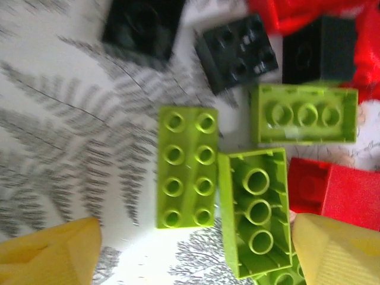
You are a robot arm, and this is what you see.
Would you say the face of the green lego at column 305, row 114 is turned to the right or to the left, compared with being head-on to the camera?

To the right.

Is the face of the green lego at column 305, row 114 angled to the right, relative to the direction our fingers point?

Yes.

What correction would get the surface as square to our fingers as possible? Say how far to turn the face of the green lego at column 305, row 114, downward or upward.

Turn it 18° downward.

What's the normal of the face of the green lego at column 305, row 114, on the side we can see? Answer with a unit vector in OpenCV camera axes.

(0.14, 0.13, -0.98)

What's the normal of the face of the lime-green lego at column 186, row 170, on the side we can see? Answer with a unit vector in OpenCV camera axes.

(0.14, 0.01, -0.99)

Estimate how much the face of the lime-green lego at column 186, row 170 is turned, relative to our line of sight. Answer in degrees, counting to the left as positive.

-7

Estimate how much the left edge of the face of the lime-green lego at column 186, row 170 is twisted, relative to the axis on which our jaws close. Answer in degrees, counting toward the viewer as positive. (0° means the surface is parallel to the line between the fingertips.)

9

